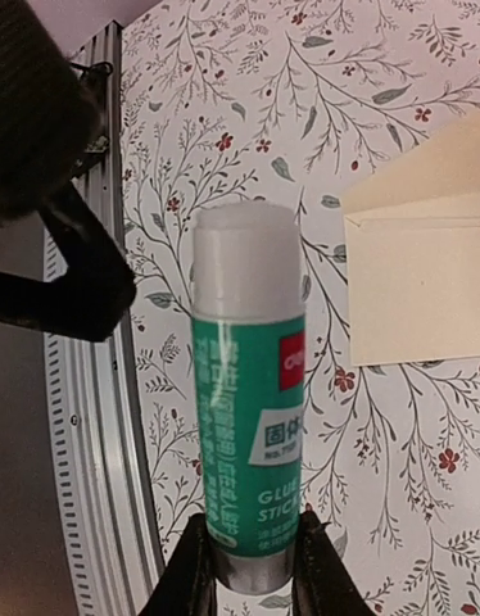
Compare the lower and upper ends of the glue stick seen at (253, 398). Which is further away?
The lower end.
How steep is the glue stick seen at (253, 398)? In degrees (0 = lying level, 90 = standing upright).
23 degrees.
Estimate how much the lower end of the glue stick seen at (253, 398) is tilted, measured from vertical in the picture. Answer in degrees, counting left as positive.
1
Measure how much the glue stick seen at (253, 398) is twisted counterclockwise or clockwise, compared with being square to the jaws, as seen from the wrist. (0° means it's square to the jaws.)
Clockwise by 2 degrees.
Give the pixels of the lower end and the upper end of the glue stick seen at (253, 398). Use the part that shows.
(249, 594) and (256, 202)
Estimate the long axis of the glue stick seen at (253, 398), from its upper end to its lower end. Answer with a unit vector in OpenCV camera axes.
(-0.01, 0.98, 0.22)
